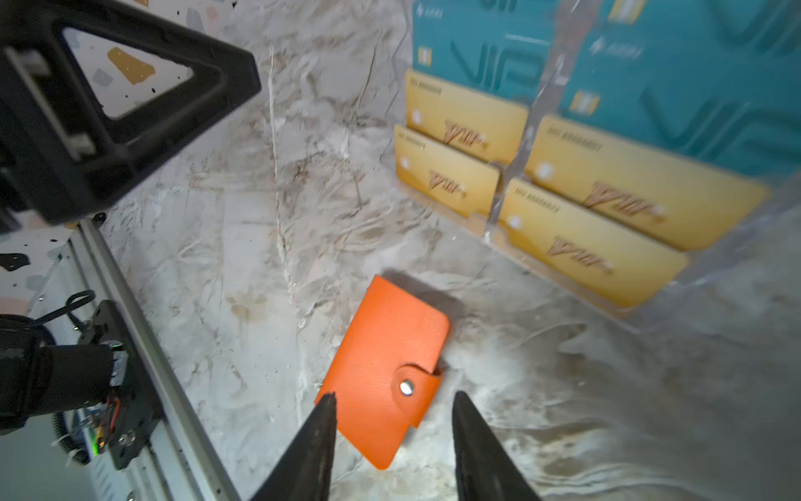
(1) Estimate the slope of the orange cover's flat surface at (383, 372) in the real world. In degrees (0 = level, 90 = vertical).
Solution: 2°.
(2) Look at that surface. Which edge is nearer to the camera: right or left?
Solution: Right.
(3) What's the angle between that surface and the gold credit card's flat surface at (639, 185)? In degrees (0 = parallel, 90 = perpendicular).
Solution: 59°.
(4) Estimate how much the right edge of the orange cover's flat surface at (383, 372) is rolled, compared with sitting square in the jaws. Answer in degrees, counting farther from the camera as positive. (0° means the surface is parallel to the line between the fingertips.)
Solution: -22
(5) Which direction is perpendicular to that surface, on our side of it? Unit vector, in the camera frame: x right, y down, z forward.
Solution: (-0.35, -0.23, -0.91)
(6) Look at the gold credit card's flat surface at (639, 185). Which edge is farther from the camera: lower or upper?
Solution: Lower.
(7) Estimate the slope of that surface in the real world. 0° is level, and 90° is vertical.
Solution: 59°.
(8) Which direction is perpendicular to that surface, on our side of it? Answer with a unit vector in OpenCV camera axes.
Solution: (-0.68, 0.58, -0.44)
